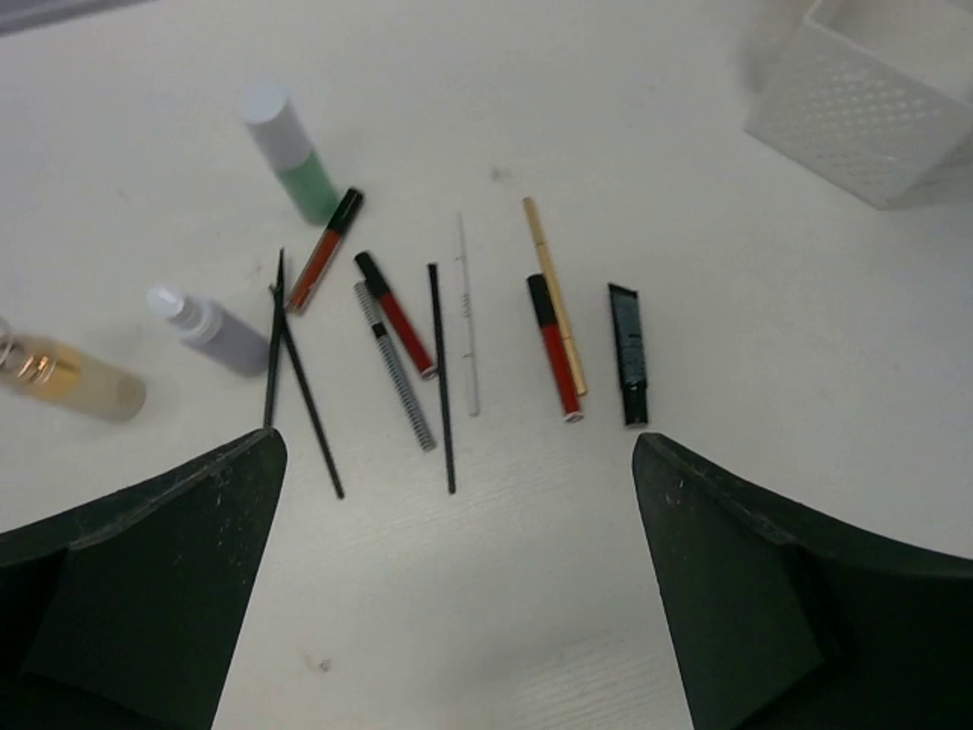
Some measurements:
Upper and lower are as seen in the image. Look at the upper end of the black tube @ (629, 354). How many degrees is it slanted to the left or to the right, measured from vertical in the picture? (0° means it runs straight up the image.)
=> 7 deg left
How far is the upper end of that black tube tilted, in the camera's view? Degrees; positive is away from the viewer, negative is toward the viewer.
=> 17
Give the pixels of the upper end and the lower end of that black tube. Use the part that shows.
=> (621, 282) and (638, 426)
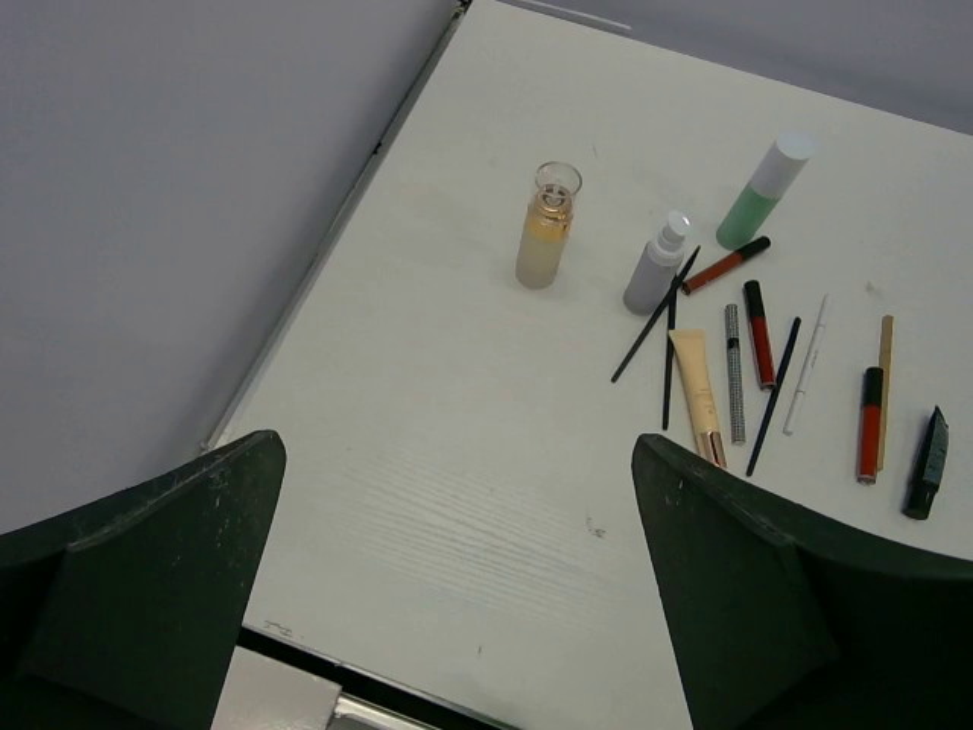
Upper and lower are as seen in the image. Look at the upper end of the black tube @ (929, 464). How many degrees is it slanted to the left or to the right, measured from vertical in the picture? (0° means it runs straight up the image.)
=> 15 deg right
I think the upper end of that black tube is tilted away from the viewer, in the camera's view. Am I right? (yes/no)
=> Yes
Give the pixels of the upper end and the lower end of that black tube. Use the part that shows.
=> (944, 408) and (914, 519)
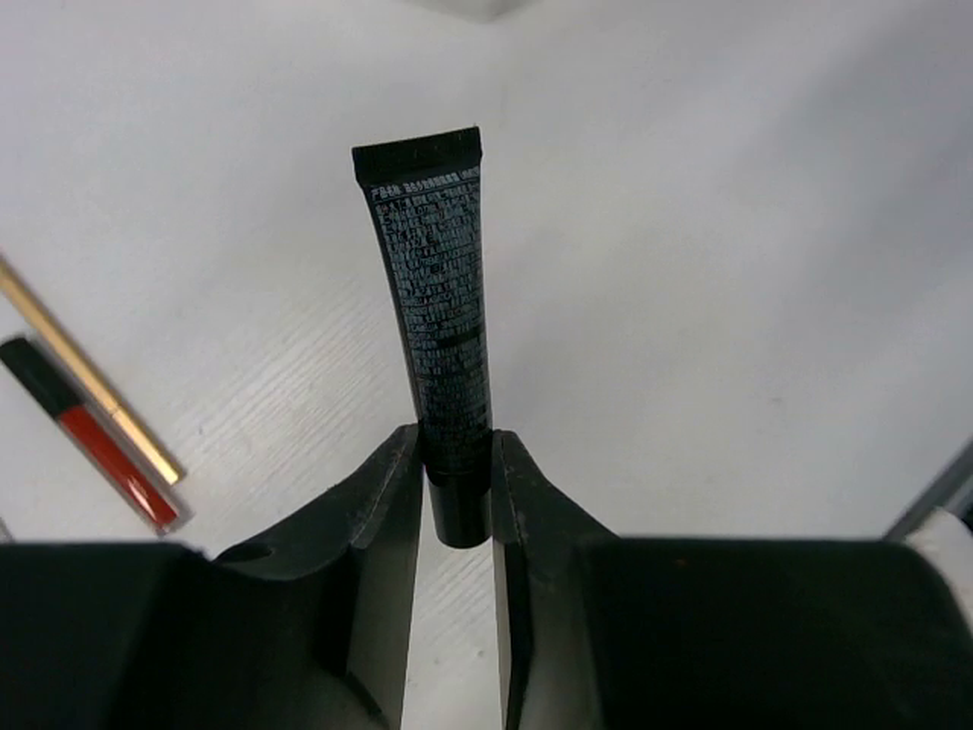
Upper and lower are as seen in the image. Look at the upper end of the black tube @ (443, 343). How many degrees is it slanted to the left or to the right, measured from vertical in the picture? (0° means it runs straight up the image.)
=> 6 deg left
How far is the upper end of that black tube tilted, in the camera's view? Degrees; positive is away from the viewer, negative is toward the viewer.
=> -28
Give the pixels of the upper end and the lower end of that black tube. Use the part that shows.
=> (420, 132) and (466, 547)
